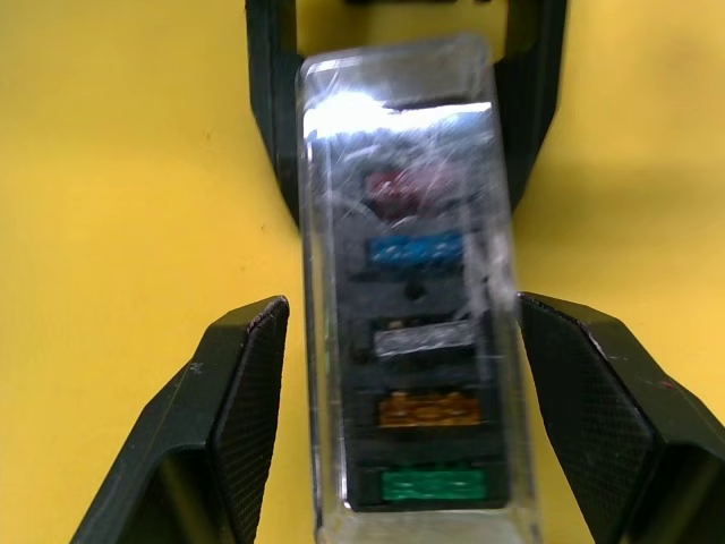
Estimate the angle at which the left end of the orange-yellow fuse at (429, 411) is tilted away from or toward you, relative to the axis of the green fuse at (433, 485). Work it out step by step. Ends: left (379, 412); right (480, 409)
Axis, right to left (right, down, forward): (-0.99, 0.06, 0.11)
Other ends: left (382, 485); right (485, 484)
Other axis, right to left: (-1.00, 0.04, 0.08)
Result: 2° away from me.
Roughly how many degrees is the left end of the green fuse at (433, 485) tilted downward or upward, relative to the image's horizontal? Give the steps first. Ends: left (382, 485); right (485, 484)
Result: 1° downward.
